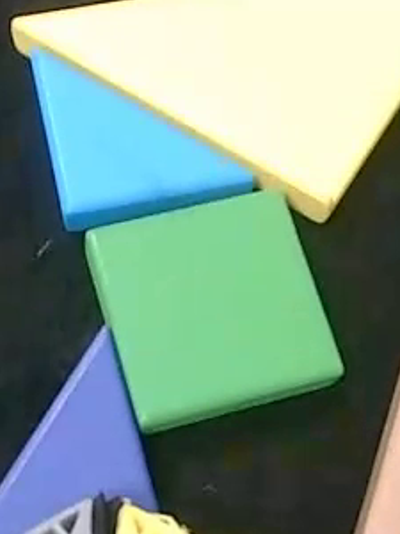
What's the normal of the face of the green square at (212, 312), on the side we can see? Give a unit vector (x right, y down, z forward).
(0.12, -0.42, -0.90)
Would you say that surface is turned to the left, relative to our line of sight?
No
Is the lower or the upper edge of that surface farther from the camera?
The upper edge
